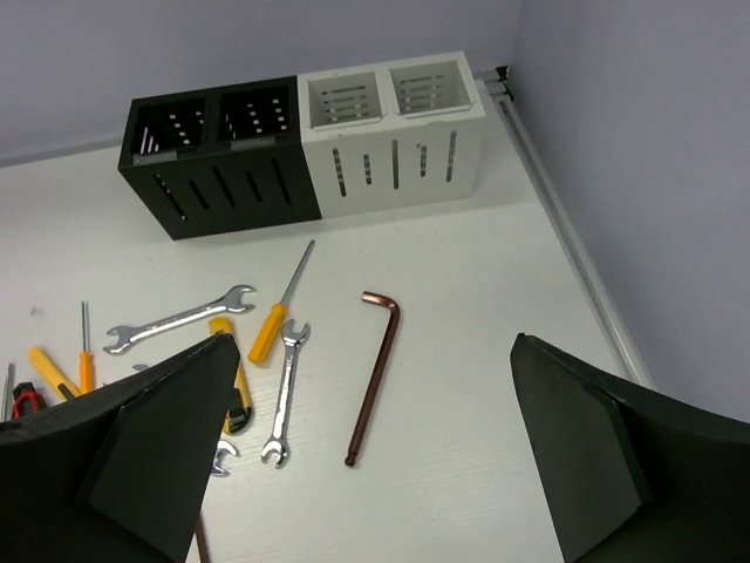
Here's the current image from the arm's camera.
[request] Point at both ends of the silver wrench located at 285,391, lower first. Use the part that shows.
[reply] 273,467 and 297,320
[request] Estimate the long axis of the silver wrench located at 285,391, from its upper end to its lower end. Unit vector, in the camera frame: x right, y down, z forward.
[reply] [-0.07, 0.87, -0.49]
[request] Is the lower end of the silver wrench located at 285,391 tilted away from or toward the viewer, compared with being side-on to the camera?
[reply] Toward
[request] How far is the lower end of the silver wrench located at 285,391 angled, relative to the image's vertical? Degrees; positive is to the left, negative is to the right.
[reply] 9
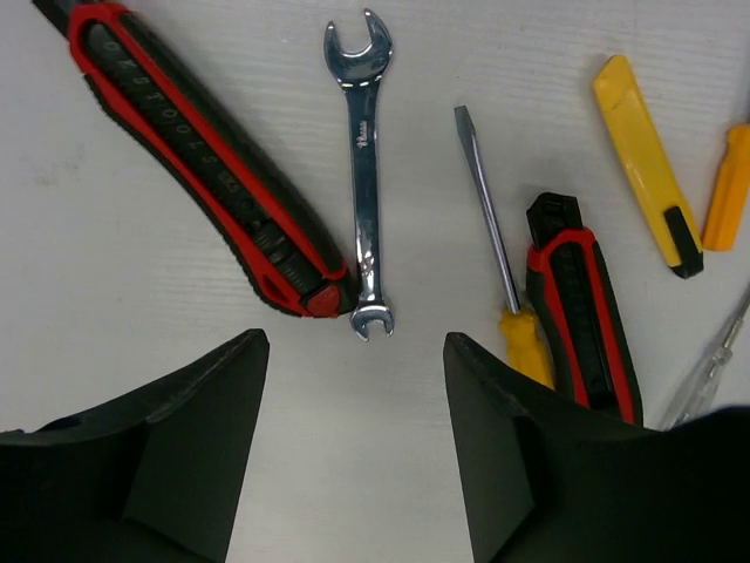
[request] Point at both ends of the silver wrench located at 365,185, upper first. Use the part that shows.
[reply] 355,9 and 373,339
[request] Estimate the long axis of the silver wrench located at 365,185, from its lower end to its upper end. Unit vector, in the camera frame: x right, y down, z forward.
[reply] [-0.04, -0.90, -0.44]
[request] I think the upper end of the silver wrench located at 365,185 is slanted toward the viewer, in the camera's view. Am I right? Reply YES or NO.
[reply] YES
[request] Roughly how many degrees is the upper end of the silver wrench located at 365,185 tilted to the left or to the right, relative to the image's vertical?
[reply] Left by 3 degrees
